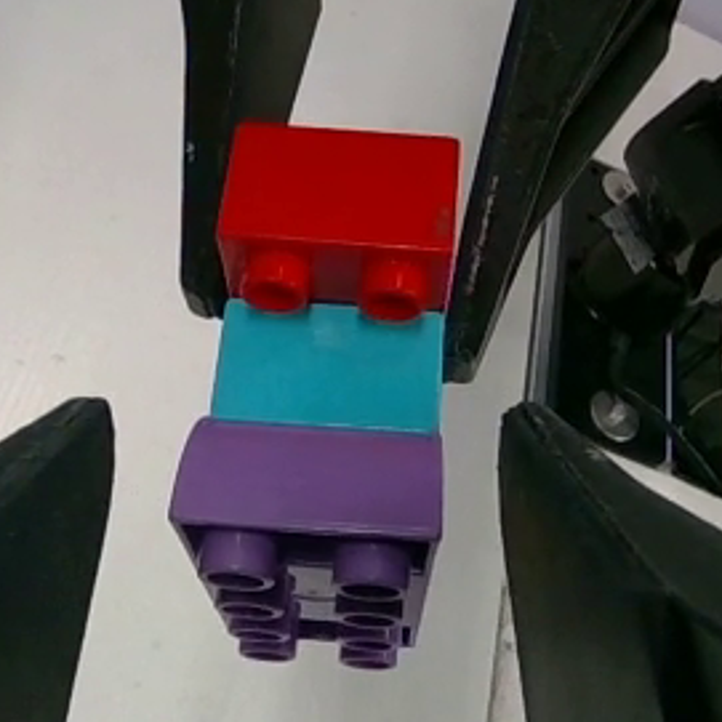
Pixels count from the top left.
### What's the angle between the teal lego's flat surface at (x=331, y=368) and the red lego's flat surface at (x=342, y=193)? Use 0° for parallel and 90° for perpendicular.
8°

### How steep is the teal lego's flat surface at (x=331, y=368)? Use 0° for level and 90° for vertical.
28°

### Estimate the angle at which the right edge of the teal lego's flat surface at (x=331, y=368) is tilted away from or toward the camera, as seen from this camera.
toward the camera by 4°

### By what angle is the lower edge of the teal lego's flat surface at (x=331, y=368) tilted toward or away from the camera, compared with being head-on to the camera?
toward the camera by 18°

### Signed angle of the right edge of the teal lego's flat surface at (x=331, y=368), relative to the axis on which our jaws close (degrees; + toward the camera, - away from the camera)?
4

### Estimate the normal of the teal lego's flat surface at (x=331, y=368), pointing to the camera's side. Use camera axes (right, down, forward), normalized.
(-0.04, -0.31, -0.95)

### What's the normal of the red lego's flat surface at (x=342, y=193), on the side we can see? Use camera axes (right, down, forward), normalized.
(0.01, -0.43, -0.90)

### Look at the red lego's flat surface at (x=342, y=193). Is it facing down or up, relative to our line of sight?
up

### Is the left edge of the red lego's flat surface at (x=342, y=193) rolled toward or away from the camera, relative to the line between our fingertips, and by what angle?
0°

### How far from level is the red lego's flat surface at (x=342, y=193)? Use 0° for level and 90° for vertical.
23°

